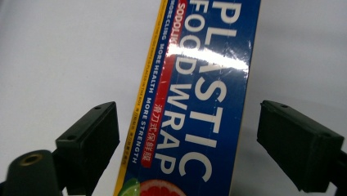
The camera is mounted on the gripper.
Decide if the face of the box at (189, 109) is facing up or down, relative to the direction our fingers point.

Up.

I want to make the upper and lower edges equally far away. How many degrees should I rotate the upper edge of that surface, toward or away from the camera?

Turn it 6° toward the camera.

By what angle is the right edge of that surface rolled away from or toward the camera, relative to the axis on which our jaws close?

11° toward the camera.

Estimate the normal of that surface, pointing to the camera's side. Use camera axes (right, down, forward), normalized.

[-0.18, -0.17, -0.97]

